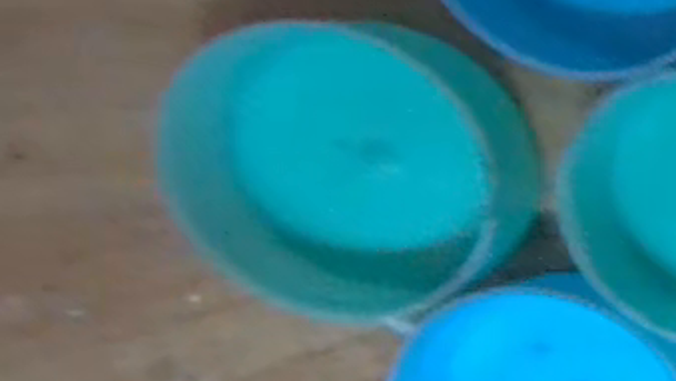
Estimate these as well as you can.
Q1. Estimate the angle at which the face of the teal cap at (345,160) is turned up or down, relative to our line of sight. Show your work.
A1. Normal (right, down, forward): x=-0.53, y=0.27, z=-0.81
Result: 17 degrees down.

